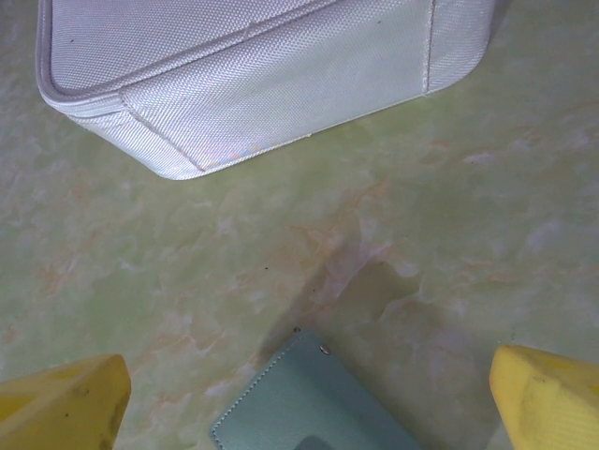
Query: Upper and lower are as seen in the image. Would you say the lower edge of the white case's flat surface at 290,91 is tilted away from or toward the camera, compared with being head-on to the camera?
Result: Away.
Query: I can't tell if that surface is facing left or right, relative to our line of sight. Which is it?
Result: Right.
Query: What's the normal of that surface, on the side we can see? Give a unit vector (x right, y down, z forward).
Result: (0.21, 0.91, -0.35)
